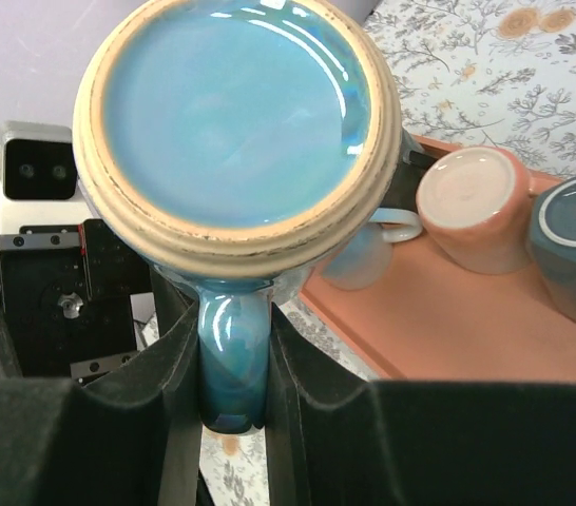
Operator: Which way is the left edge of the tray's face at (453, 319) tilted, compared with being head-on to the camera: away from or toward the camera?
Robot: away
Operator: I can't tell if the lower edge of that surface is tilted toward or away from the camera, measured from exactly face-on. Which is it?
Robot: toward
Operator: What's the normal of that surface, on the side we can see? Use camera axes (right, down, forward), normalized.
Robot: (-0.60, -0.36, -0.71)
